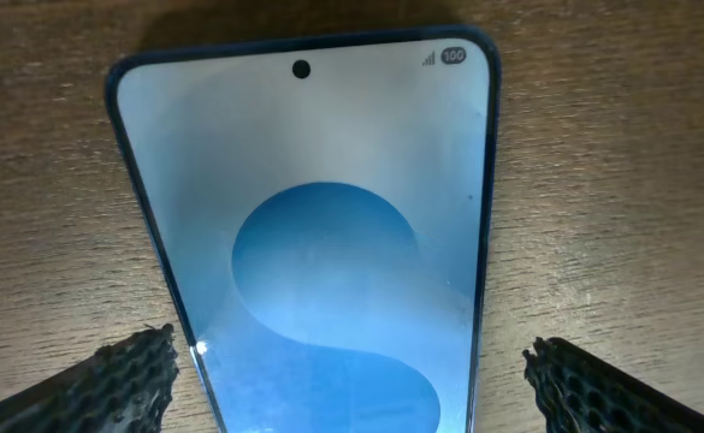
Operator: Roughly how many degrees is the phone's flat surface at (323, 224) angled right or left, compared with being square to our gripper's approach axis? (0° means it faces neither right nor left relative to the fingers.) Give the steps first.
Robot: Normal (right, down, forward): x=0.03, y=0.42, z=-0.91
Fingers: x=0.02, y=-0.44, z=0.90
Result: Right by 3°
